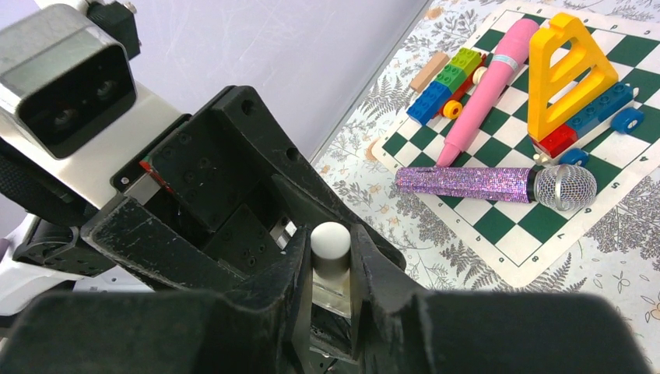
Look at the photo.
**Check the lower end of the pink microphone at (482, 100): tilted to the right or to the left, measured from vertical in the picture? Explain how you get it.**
Ends: lower (440, 167); upper (532, 20)
Result: Left.

